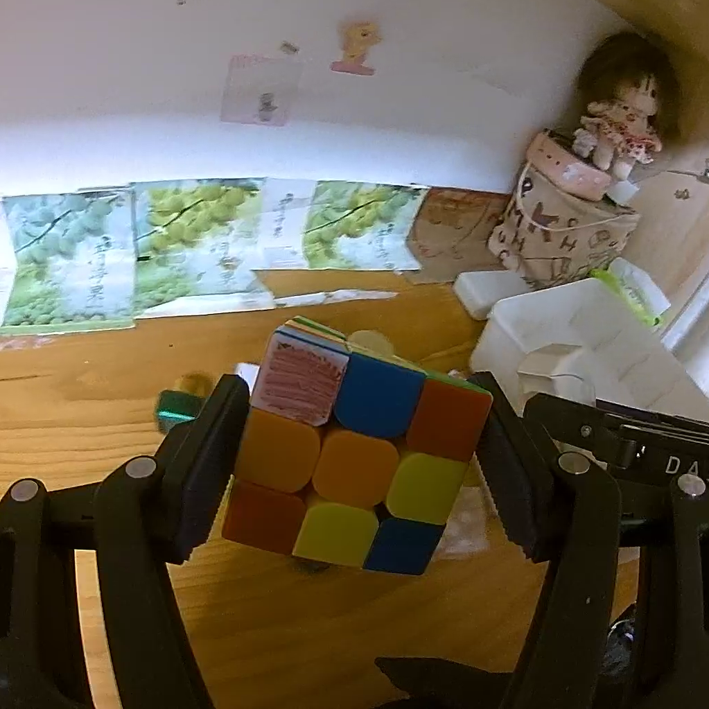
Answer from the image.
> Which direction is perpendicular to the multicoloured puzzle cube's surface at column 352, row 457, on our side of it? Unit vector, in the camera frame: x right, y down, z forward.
(0.11, 0.15, -0.98)
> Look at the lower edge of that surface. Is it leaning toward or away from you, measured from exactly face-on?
away
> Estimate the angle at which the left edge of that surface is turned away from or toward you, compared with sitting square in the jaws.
6° toward
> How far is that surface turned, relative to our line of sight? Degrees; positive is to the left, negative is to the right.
-7
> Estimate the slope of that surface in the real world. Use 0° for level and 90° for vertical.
48°
